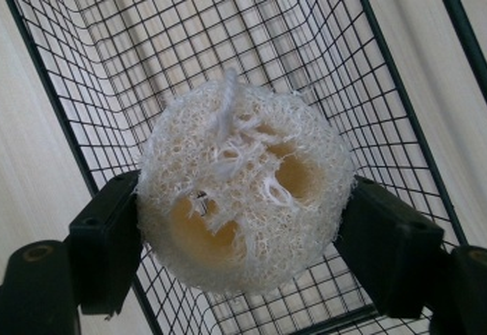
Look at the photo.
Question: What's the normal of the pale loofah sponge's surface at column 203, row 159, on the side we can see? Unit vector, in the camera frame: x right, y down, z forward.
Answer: (0.10, 0.25, -0.96)

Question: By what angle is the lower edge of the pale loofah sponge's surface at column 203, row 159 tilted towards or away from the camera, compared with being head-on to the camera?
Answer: 13° away from the camera

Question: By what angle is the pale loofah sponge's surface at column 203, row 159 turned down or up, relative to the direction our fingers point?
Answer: 4° up

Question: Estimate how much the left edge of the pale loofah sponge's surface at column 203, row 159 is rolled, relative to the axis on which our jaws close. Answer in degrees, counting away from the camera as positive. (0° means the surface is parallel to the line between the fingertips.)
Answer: 1

